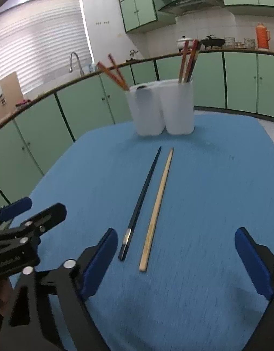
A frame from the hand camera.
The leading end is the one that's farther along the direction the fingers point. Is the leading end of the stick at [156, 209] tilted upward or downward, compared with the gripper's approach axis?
up
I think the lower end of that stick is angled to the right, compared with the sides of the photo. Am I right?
nope
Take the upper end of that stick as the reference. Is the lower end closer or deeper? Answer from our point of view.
closer
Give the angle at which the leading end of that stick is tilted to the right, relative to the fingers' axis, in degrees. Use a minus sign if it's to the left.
7
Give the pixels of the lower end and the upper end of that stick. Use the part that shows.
[141, 271] and [172, 147]
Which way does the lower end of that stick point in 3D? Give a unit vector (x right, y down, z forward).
[-0.28, 0.63, -0.72]
